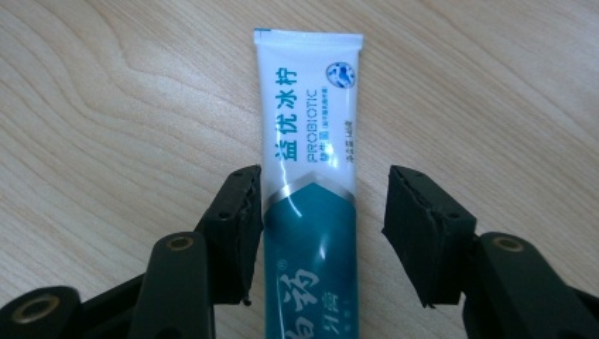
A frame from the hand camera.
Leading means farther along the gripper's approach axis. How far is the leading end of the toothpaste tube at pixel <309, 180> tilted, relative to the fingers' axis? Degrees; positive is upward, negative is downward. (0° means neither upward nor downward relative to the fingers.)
58

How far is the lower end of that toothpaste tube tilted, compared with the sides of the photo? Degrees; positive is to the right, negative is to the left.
1

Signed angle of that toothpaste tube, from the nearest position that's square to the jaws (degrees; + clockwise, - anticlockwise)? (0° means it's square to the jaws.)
-1

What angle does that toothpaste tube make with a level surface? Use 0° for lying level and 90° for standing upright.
6°

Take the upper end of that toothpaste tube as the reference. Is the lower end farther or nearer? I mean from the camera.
nearer

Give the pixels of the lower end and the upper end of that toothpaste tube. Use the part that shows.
<311, 338> and <307, 26>

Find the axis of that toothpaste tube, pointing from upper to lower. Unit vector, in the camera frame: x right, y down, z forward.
[0.01, 0.97, -0.24]

